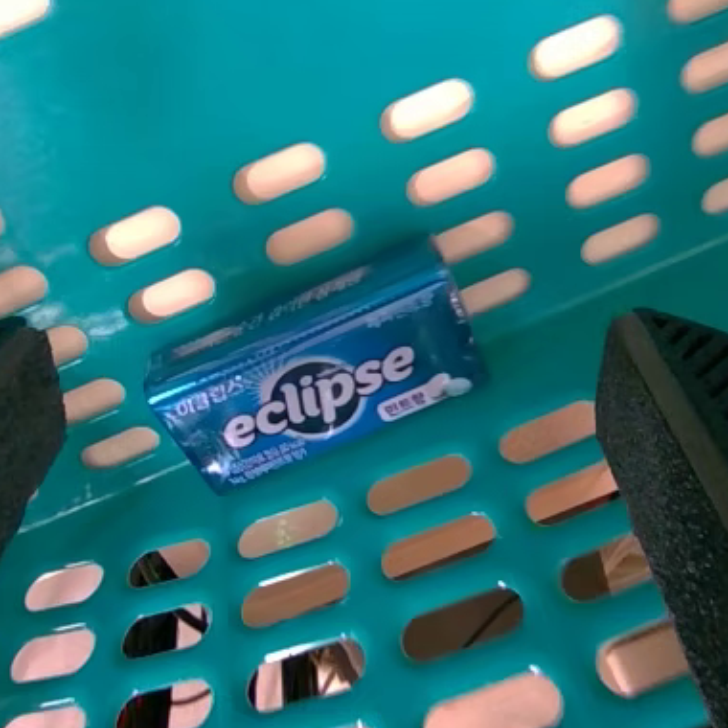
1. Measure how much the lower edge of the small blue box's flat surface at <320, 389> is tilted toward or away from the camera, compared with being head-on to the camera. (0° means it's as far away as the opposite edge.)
34° away from the camera.
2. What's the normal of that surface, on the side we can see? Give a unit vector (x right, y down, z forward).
[0.11, 0.52, -0.84]
